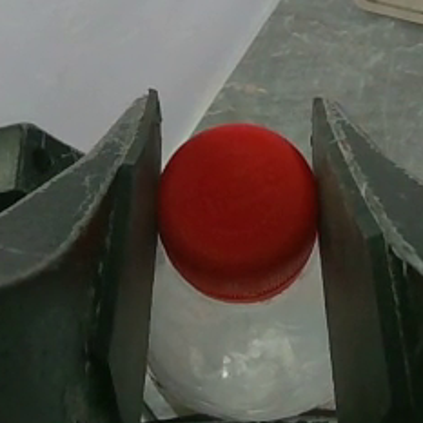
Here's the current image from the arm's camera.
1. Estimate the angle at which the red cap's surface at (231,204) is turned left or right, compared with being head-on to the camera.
2 degrees left
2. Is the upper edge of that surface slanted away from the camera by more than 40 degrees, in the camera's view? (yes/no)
no
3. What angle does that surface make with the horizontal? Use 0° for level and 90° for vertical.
37 degrees
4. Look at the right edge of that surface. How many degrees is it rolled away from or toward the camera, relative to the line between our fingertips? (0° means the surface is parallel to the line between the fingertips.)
0 degrees
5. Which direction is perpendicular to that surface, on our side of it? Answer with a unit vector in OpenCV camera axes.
x=-0.05, y=-0.34, z=-0.94
